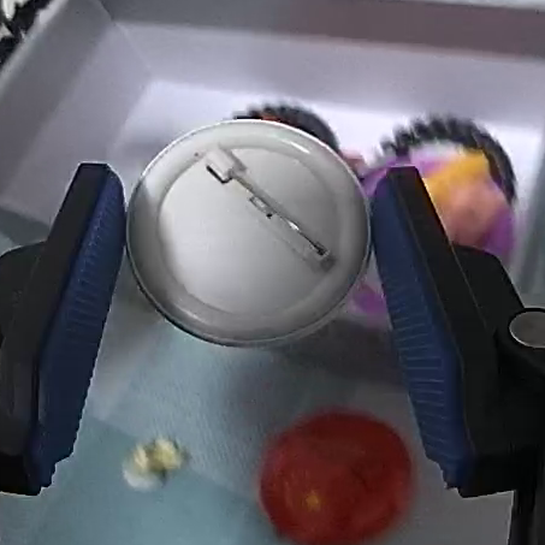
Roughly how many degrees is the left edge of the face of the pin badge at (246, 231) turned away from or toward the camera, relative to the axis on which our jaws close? 1° away from the camera
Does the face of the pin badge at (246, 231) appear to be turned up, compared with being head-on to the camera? Yep
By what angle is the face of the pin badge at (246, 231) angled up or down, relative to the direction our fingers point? 45° up
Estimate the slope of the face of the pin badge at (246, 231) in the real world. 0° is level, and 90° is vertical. 26°
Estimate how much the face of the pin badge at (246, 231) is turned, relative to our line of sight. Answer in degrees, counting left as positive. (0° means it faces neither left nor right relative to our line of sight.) 2
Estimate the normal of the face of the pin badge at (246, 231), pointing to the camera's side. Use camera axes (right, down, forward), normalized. x=0.01, y=-0.16, z=-0.99
